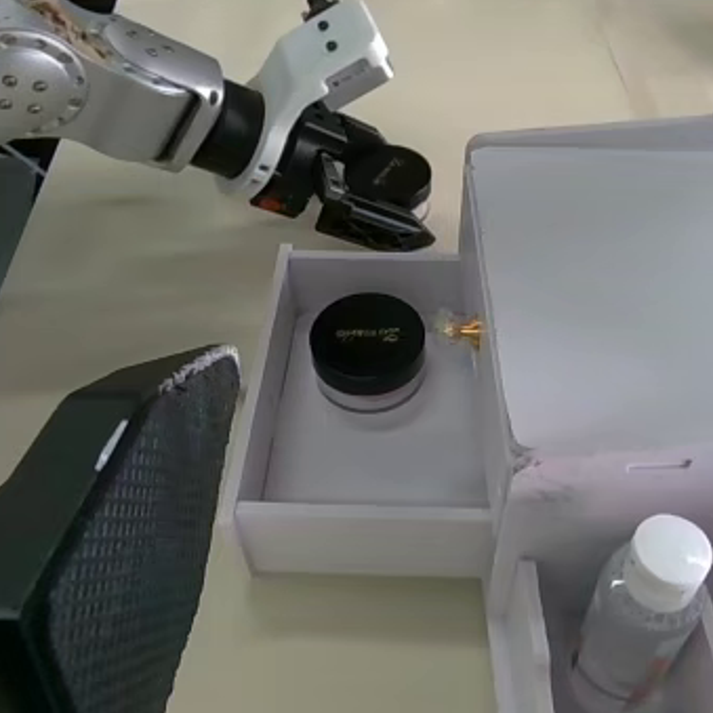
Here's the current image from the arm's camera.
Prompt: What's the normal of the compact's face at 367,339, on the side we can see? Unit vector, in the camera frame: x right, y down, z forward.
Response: [0.00, -0.53, -0.85]

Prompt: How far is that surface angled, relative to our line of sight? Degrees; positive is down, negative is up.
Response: -33

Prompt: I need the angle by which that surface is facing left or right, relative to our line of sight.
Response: 1° right

